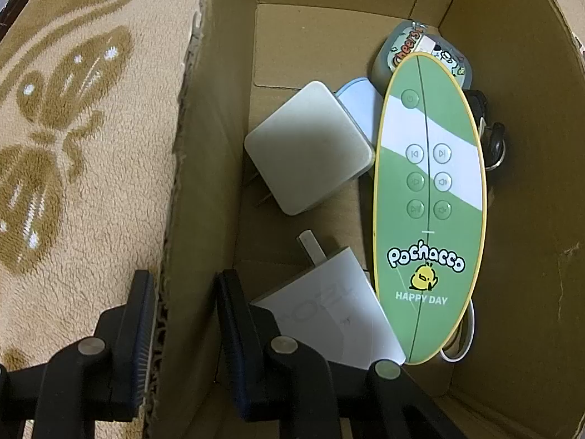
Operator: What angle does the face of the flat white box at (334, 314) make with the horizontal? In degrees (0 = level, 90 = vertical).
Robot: 4 degrees
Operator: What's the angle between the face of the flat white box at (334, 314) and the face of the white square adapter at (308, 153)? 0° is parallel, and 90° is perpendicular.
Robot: 30 degrees
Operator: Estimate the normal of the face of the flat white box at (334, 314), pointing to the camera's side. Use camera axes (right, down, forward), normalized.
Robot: x=0.05, y=-0.18, z=-0.98
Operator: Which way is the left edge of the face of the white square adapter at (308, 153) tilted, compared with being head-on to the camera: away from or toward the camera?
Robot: Away
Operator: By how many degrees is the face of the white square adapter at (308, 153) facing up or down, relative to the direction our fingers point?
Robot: Up by 9 degrees
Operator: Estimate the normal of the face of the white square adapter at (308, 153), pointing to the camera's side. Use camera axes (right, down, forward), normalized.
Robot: x=-0.34, y=0.14, z=-0.93
